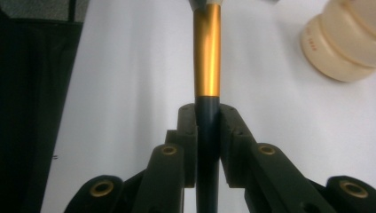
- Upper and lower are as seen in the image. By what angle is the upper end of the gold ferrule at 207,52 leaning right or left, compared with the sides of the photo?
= Right by 1 degree
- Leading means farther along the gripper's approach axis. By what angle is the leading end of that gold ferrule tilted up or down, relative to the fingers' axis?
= Up by 71 degrees
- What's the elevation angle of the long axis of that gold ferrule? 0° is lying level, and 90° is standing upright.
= 22 degrees
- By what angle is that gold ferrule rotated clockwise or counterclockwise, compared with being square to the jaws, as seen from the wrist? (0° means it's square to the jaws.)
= 0 degrees
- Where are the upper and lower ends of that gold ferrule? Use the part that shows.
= 207,4 and 206,96
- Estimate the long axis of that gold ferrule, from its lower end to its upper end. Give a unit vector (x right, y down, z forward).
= [0.01, -1.00, 0.02]
